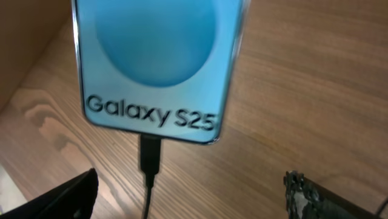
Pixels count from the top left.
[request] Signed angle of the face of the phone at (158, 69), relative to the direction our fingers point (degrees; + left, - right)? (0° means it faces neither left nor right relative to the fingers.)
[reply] 5
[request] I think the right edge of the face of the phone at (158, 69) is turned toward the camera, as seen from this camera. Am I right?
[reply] Yes.
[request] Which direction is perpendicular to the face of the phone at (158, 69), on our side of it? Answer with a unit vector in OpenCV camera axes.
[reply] [-0.09, 0.30, -0.95]
